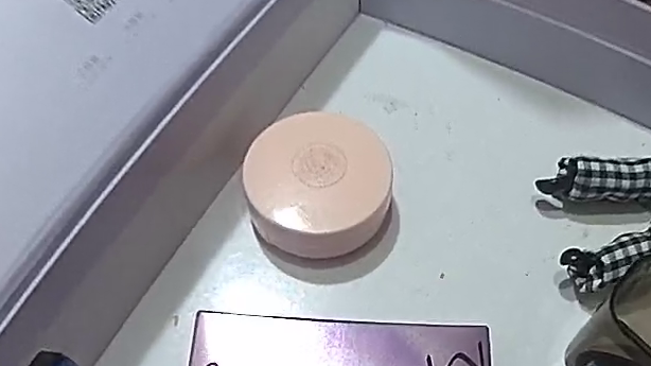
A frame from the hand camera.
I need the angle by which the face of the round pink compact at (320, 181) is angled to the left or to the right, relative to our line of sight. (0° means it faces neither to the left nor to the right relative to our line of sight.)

1 degree to the right.

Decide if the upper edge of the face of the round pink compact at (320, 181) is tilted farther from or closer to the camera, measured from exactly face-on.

Farther from the camera.

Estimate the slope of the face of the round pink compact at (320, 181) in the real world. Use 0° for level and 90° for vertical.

3 degrees.

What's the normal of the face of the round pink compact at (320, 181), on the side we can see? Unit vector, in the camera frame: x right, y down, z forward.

(0.02, -0.53, -0.85)

